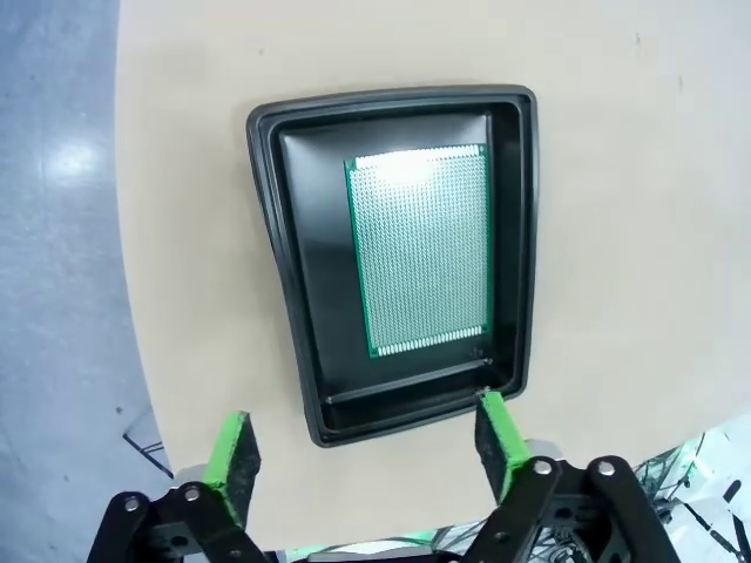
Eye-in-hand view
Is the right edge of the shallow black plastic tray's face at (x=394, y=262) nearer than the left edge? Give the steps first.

Normal (right, down, forward): (0.24, 0.36, -0.90)
Result: no

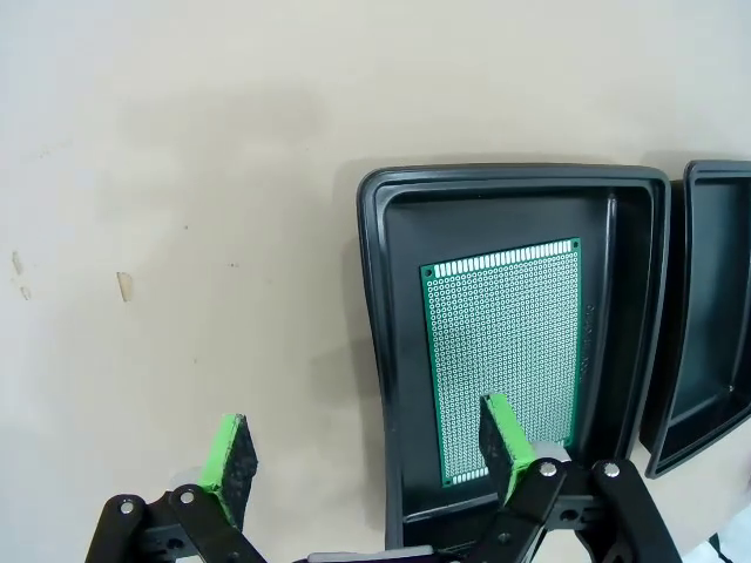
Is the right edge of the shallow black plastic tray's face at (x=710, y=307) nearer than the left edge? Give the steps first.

Normal (right, down, forward): (0.17, 0.23, -0.96)
Result: no

